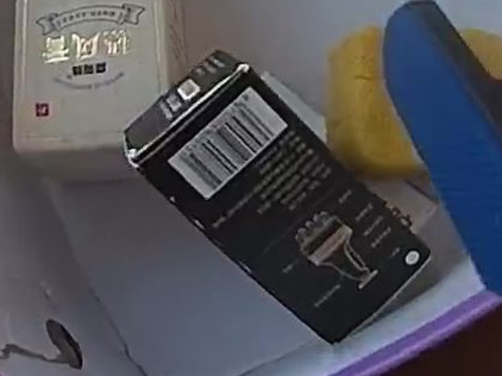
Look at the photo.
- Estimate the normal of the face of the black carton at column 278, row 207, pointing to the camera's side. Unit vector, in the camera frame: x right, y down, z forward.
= (0.20, 0.32, -0.93)
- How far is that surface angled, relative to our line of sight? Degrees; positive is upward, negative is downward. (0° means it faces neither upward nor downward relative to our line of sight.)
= -21
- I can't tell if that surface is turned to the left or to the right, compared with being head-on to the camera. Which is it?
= to the right
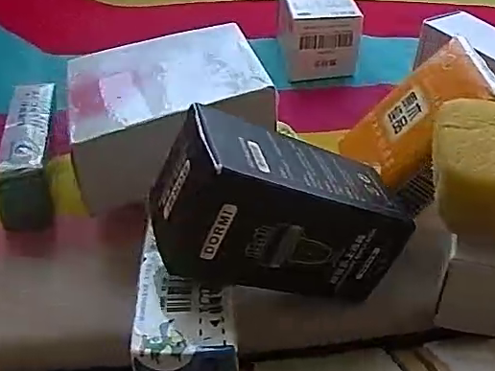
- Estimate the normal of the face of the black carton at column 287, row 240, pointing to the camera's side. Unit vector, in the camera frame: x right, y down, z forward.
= (0.28, 0.54, -0.79)
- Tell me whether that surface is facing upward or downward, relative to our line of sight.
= downward
